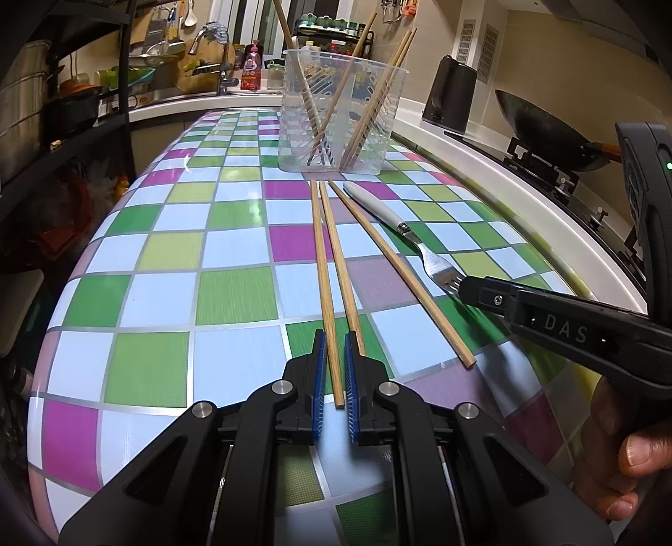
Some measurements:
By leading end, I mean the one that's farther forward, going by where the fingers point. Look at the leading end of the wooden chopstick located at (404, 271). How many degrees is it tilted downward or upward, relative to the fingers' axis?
30° up

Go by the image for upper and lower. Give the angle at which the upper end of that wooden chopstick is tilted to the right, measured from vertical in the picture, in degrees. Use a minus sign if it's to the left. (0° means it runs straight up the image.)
-38

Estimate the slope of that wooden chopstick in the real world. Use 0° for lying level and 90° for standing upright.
1°

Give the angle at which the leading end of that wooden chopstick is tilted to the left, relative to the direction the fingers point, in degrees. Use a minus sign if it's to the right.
24

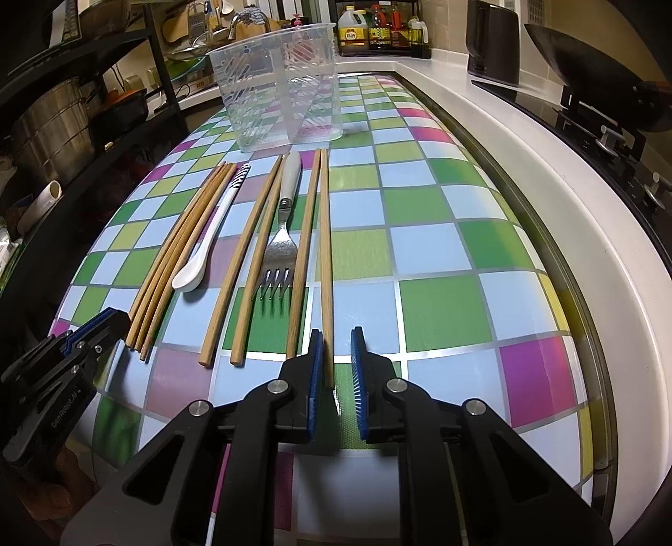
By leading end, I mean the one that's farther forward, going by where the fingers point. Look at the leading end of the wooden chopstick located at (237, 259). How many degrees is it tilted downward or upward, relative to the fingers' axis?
37° up

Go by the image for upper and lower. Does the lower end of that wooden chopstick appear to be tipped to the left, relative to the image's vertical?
yes

